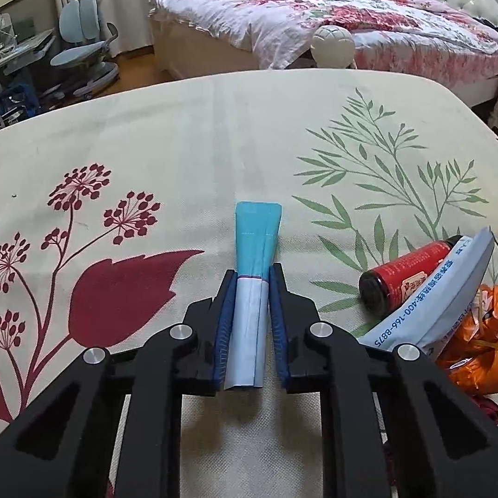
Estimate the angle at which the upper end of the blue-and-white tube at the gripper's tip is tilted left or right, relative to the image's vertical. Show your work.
Ends: upper column 260, row 202; lower column 242, row 390
Result: 6° right
